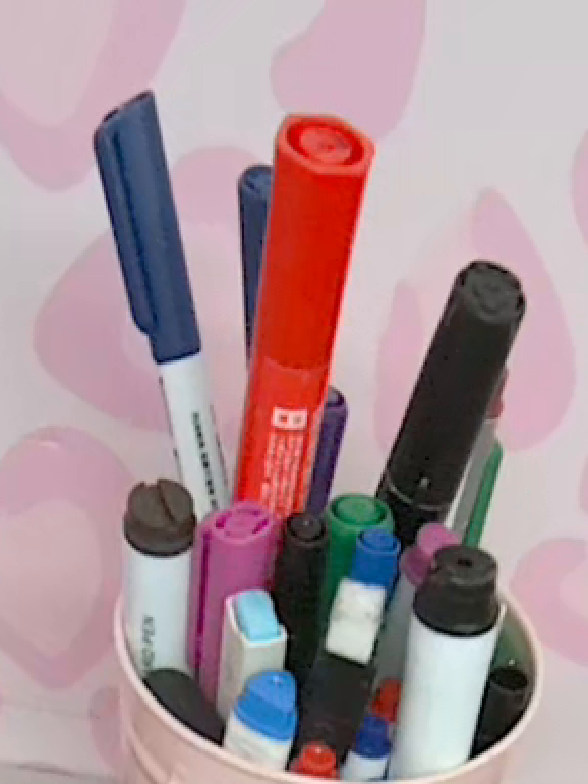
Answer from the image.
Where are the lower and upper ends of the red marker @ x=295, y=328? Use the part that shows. x=268, y=515 and x=326, y=117
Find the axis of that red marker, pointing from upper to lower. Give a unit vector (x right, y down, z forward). [-0.16, 0.83, 0.54]
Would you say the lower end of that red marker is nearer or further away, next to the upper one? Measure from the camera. Further away
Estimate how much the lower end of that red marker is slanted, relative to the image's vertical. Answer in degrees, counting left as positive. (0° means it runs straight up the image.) 8
